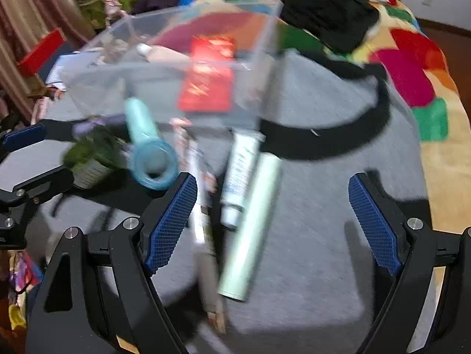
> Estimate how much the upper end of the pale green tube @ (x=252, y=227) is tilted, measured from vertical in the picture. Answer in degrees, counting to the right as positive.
16
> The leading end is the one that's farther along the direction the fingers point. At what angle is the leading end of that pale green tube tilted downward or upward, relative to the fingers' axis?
Up by 30°.
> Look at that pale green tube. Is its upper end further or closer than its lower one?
Further.
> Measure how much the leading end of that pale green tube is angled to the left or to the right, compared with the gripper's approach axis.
Right by 15°.
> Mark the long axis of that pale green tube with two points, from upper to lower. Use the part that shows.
(x=272, y=154) and (x=231, y=298)
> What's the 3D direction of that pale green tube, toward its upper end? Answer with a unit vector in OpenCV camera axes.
[0.31, -0.83, 0.46]
